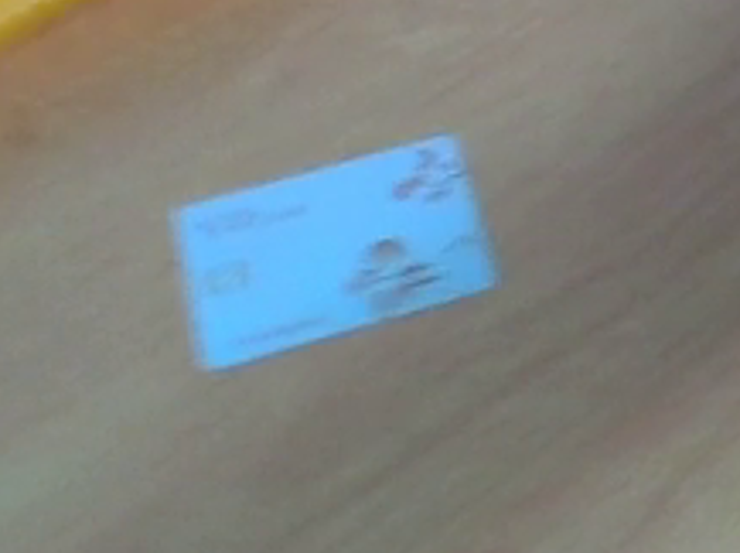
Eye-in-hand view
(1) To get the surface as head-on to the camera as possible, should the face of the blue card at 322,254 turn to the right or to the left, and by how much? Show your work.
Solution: Normal (right, down, forward): [-0.19, -0.39, -0.90]
Result: turn it to the right by 14 degrees
